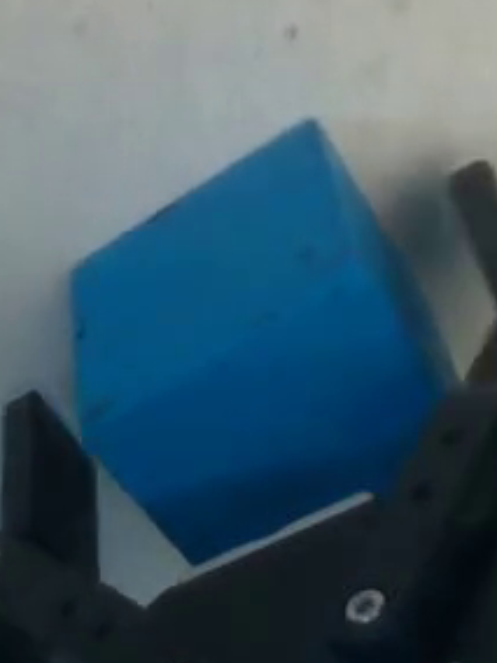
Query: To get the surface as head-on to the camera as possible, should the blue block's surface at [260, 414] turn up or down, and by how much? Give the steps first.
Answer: Normal (right, down, forward): [0.09, 0.48, -0.87]
Result: Turn it up by 32°
